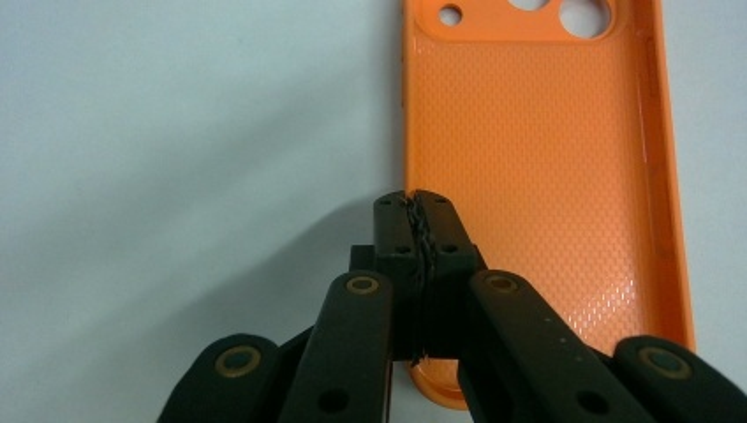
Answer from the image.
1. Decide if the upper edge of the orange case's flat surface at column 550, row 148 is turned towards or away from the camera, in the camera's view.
Away from the camera.
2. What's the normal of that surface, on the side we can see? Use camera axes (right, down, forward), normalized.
(-0.02, -0.16, -0.99)
